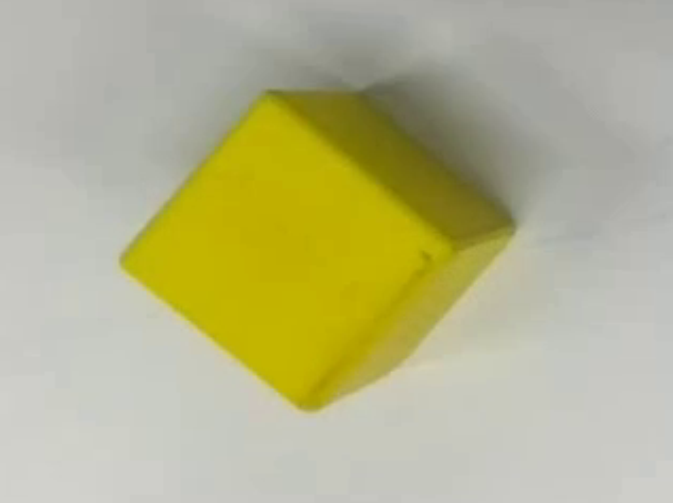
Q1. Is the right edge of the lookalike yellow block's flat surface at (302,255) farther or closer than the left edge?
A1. Closer

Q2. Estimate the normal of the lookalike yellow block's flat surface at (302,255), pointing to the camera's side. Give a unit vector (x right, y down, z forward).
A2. (-0.34, 0.09, -0.94)

